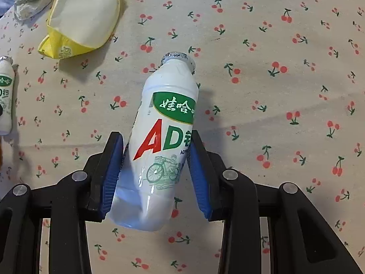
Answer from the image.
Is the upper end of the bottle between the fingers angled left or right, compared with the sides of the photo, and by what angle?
16° right.
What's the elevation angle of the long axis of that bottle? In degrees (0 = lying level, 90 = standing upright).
11°.
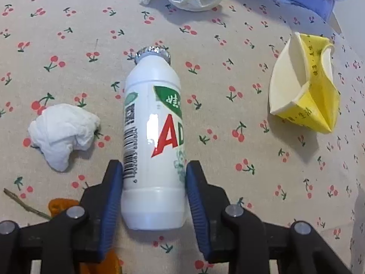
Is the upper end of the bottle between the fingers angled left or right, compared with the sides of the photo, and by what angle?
1° left.
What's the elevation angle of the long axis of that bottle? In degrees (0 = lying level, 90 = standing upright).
1°.
